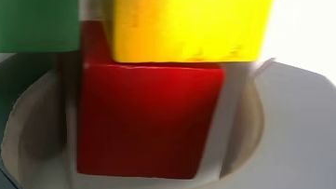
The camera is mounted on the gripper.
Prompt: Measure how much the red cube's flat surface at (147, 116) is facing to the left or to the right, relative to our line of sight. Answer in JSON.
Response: {"direction": "right", "degrees": 13}

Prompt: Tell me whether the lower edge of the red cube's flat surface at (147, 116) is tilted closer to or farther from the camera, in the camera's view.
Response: farther

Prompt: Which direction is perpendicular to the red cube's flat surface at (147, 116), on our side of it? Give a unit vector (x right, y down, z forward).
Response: (0.25, 0.44, -0.86)

